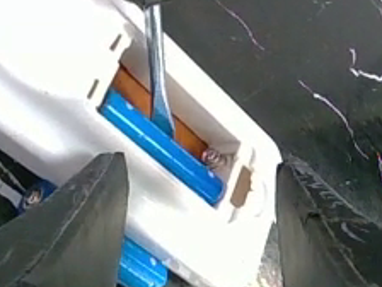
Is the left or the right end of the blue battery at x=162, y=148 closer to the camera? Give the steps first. Ends: right x=221, y=196; left x=103, y=99
Axis, left to right (right, down, forward): (0.63, 0.54, 0.55)
Result: Left.
